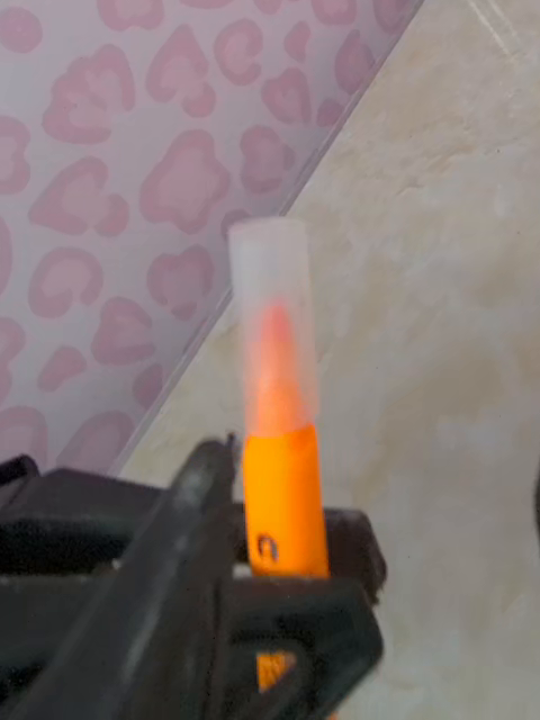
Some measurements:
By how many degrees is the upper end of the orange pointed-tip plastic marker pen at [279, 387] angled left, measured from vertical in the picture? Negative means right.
3
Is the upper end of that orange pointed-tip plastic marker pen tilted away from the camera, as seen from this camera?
no
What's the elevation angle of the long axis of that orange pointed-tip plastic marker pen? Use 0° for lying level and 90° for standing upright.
40 degrees
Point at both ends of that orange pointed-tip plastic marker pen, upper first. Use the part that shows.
[270, 218] and [291, 583]
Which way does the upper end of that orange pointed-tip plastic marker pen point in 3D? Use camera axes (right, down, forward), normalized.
(-0.09, -0.98, -0.19)
